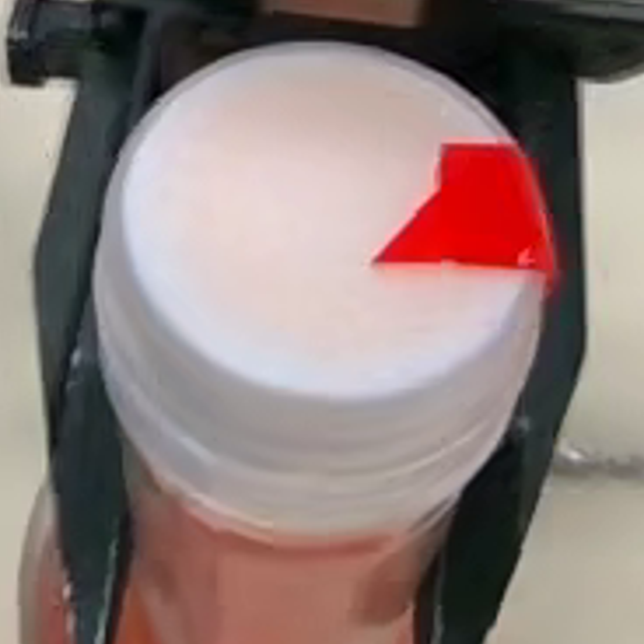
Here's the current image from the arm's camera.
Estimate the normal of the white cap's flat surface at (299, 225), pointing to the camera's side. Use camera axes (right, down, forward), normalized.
[0.13, -0.43, -0.89]
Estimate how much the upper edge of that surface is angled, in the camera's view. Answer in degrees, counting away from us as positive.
29
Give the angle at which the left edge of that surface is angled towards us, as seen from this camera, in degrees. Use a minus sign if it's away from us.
7
